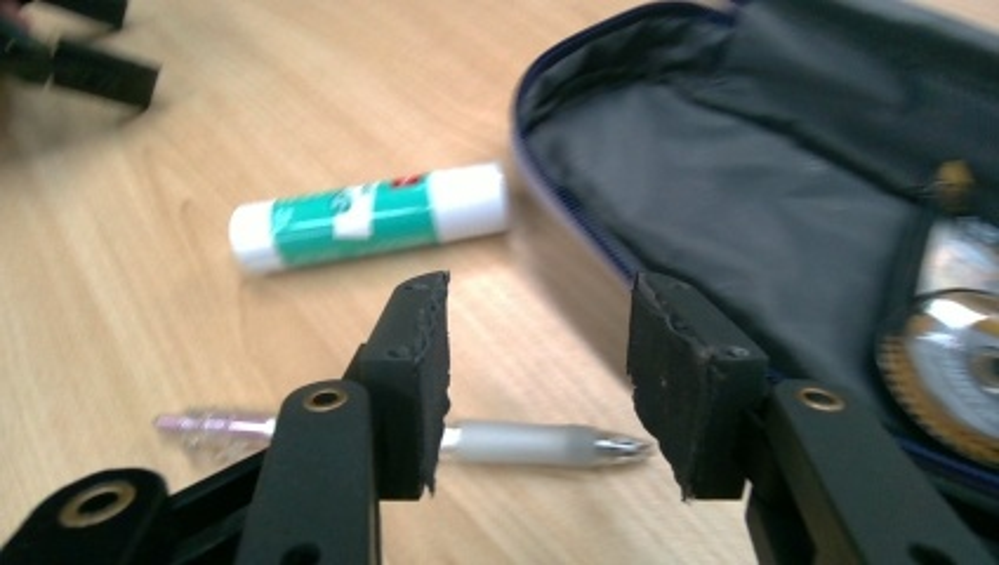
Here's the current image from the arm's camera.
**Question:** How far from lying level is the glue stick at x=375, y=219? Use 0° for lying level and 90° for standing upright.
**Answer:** 1°

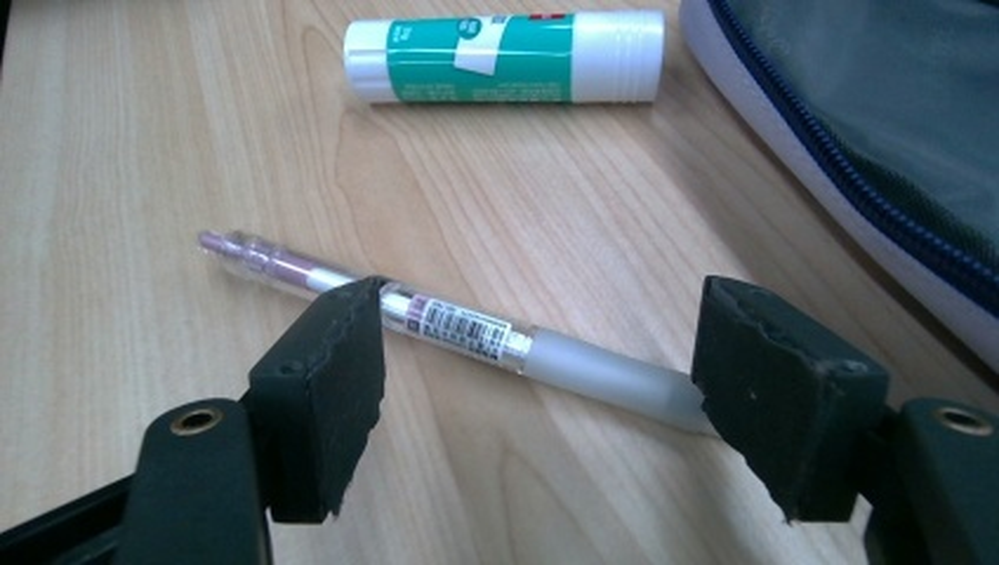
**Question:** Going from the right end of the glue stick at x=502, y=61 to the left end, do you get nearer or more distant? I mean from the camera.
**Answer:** more distant

